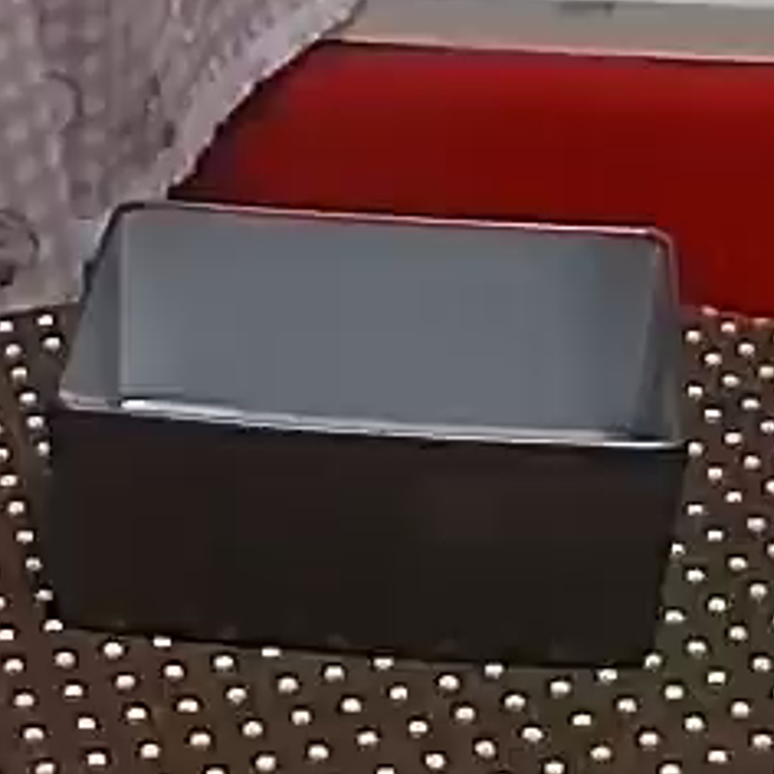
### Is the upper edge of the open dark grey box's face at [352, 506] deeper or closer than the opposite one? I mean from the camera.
Closer

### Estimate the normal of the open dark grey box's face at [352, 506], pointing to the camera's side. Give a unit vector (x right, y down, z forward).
x=-0.06, y=0.58, z=-0.81

